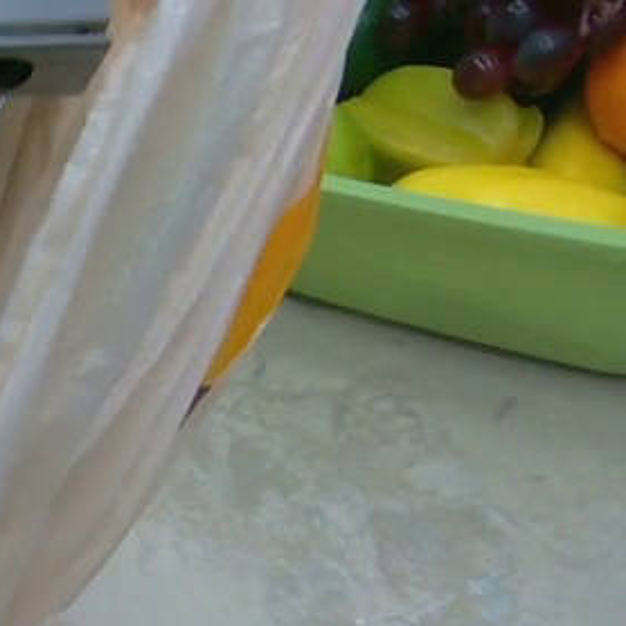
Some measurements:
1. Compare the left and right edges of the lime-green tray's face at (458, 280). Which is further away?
left
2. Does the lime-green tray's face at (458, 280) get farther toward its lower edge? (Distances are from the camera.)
yes
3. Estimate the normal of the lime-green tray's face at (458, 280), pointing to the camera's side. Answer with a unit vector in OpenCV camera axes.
[-0.42, 0.75, -0.51]
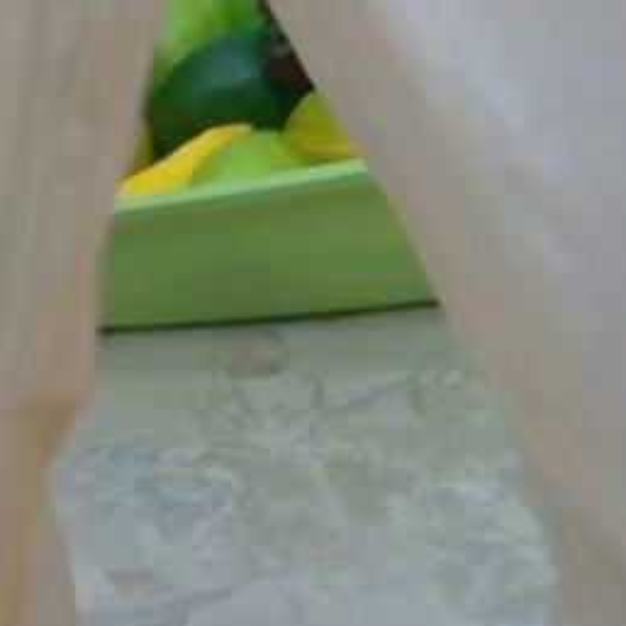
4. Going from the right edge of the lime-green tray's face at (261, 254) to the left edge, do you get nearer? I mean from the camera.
no
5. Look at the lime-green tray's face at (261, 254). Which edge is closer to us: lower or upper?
upper
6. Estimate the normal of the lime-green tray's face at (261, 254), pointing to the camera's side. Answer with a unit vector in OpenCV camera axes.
[-0.14, 0.80, -0.59]
